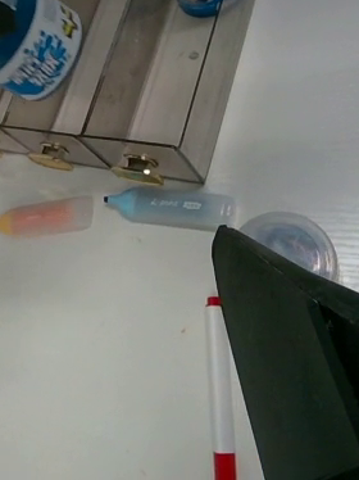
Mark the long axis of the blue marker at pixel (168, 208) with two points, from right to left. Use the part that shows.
(235, 214) and (104, 202)

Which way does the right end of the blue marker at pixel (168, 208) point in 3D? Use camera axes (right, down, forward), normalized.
(0.93, 0.11, -0.35)

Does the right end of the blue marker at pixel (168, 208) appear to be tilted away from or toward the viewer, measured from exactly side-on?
toward

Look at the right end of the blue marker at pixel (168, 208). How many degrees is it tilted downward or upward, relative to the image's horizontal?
down by 5 deg

